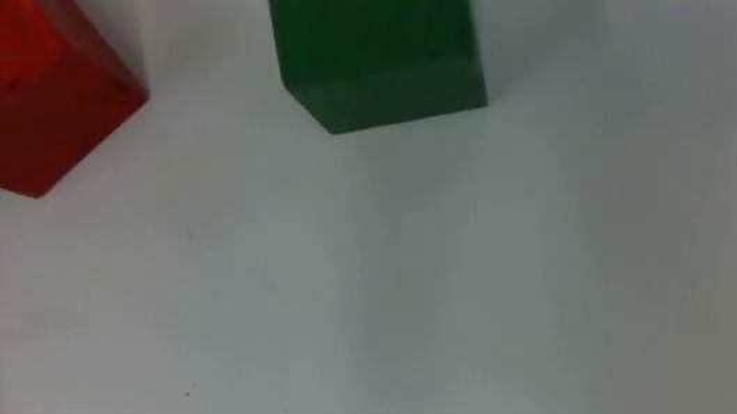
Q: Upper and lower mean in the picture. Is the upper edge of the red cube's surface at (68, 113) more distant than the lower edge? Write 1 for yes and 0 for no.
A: 0
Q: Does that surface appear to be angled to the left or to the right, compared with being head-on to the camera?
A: Right
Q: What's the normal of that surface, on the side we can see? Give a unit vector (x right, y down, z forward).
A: (0.62, 0.74, -0.25)
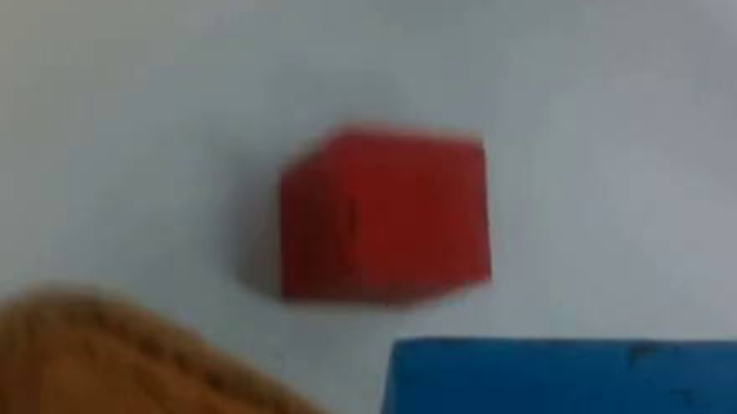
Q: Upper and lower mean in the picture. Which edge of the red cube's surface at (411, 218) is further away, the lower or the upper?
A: Upper
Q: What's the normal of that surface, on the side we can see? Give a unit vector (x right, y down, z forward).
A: (0.45, -0.30, -0.84)
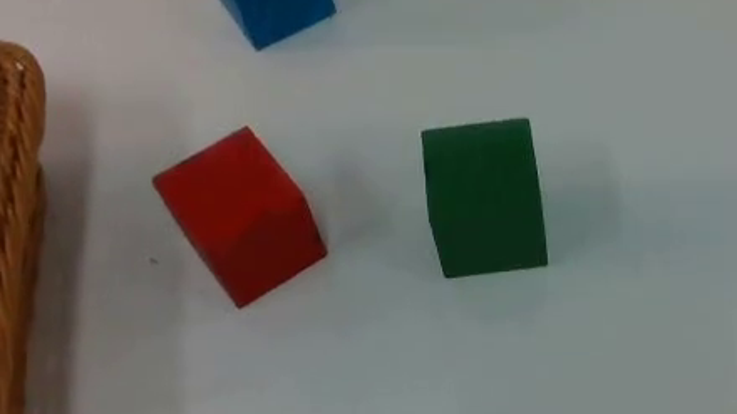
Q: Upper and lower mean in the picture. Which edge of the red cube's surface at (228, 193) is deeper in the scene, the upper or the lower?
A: Upper
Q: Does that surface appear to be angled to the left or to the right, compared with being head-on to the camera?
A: Left
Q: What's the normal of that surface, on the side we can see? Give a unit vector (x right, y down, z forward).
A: (-0.18, -0.57, -0.80)
